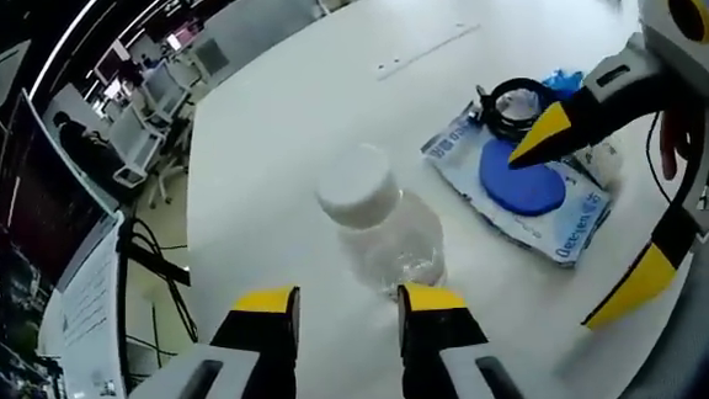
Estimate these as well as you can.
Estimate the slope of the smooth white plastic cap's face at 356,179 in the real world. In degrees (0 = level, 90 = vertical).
5°
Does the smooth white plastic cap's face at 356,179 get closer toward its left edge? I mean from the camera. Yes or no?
no
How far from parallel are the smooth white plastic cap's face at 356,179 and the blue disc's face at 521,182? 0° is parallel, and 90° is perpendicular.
4°
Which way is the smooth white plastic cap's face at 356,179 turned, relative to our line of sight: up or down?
up
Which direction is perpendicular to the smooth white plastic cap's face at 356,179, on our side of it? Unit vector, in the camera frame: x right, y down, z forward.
x=-0.28, y=-0.47, z=-0.83
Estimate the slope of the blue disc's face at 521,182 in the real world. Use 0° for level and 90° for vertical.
1°
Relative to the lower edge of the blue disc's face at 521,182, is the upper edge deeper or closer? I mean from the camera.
deeper
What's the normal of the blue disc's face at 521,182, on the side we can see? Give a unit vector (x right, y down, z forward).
x=-0.33, y=-0.51, z=-0.79
